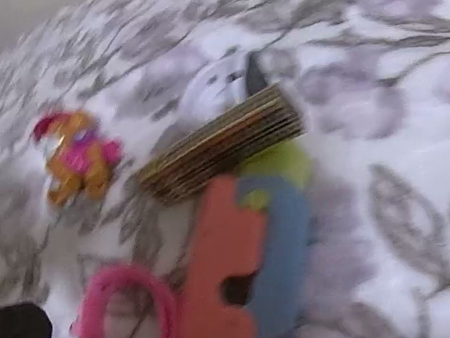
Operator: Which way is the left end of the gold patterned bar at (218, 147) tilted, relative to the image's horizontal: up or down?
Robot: Down
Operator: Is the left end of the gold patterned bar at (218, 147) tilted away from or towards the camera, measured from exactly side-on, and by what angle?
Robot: Away by 28 deg
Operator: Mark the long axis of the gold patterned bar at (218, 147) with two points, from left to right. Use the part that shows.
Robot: (145, 195) and (295, 104)
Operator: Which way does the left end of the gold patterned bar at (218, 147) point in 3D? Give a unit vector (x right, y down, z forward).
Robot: x=-0.78, y=0.44, z=0.45
